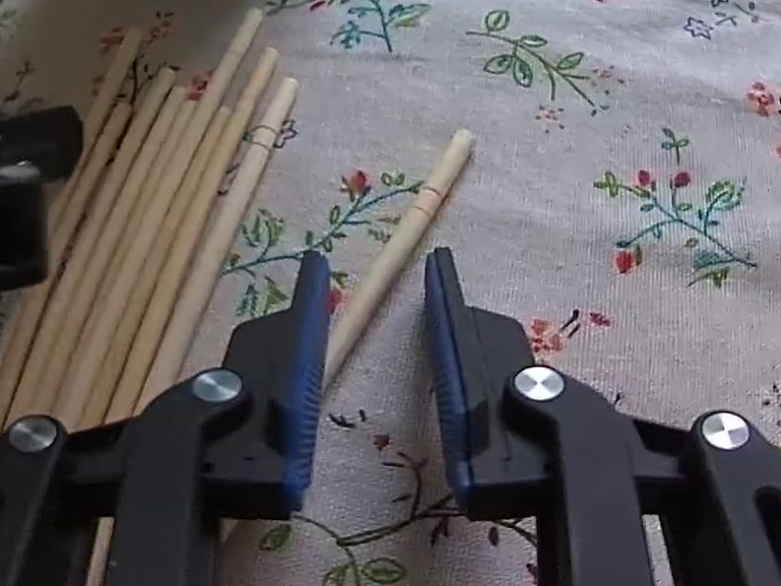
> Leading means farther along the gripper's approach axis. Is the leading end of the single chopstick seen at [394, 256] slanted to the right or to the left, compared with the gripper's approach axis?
right
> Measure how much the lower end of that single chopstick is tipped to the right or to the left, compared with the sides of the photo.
32° left
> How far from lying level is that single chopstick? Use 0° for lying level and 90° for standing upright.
1°
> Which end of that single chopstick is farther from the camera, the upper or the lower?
upper
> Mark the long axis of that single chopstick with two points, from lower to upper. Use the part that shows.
[316, 378] and [470, 132]
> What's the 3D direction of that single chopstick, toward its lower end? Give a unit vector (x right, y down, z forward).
(-0.50, 0.82, -0.28)
